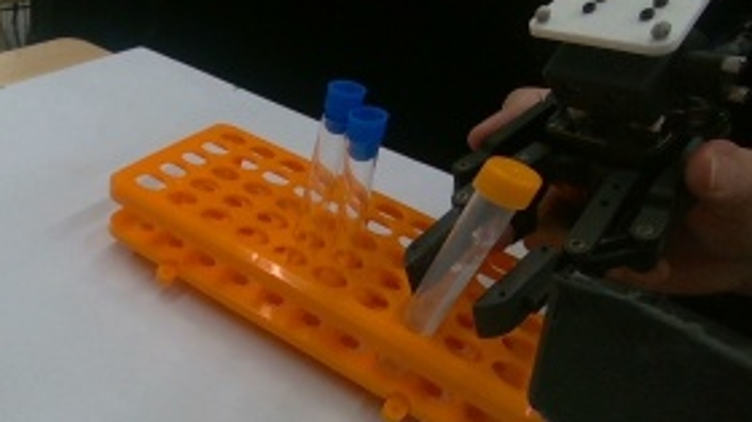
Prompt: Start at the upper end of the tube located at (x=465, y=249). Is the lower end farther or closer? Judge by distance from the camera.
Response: Farther

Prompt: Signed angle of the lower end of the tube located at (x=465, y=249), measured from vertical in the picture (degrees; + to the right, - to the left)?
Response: -32

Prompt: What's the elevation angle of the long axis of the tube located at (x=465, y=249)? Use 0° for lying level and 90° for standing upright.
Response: 89 degrees

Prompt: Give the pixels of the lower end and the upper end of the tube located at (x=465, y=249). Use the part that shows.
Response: (x=415, y=330) and (x=519, y=161)

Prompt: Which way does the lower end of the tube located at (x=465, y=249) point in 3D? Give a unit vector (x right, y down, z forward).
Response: (-0.36, 0.81, 0.46)

